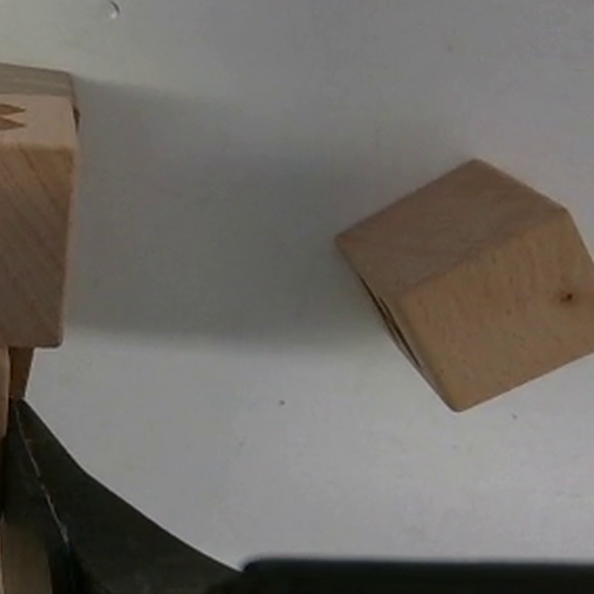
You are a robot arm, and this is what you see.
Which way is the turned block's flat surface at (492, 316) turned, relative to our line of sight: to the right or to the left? Right
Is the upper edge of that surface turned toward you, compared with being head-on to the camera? Yep
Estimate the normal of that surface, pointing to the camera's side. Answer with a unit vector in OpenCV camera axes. x=0.26, y=0.42, z=-0.87
